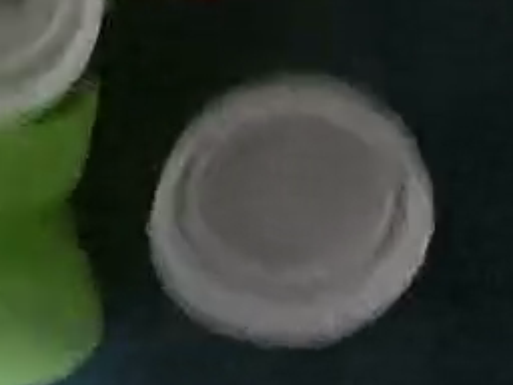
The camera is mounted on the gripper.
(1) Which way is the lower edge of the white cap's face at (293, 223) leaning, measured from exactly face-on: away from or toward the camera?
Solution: Away
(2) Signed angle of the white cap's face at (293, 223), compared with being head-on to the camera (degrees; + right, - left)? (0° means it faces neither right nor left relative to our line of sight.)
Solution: 0
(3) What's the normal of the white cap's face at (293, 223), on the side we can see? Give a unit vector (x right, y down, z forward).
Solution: (-0.03, 0.35, -0.94)
